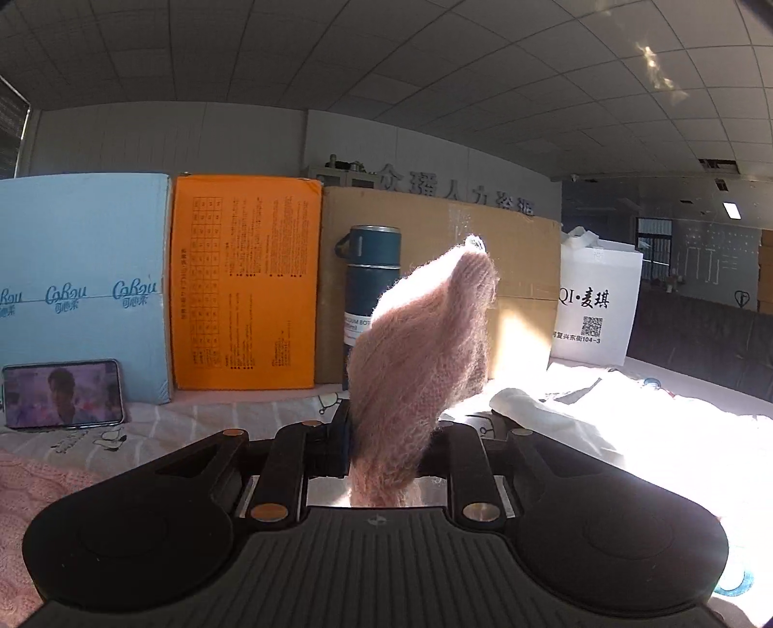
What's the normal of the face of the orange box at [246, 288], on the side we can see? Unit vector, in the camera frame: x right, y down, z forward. (0.32, 0.15, -0.94)
